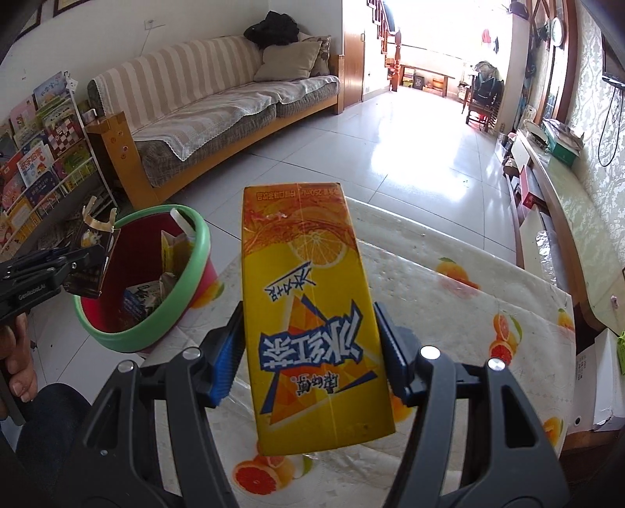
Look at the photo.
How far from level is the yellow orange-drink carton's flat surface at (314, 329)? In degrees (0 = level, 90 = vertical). 9°
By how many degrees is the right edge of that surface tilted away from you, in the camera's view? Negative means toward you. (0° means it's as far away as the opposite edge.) 4
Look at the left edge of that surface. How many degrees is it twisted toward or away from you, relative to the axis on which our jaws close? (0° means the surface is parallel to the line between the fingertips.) Toward me by 3°
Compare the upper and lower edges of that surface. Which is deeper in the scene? The upper edge
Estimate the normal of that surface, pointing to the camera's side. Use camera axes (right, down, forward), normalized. [0.05, -0.51, -0.86]
